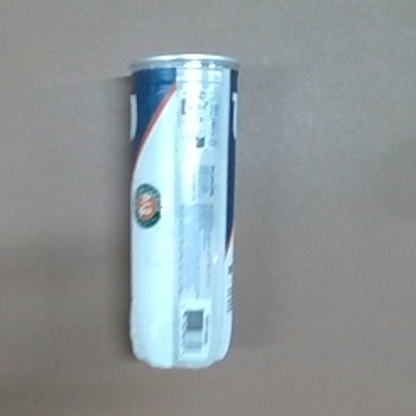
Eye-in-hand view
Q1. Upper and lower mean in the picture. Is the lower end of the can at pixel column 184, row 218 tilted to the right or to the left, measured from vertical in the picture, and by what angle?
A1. 1 degree to the left

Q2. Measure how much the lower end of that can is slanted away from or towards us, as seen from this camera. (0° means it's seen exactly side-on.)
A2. 4 degrees away from us

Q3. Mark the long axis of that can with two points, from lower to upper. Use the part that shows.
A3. column 182, row 368 and column 187, row 55

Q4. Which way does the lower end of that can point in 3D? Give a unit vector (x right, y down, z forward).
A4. (-0.02, 1.00, 0.05)

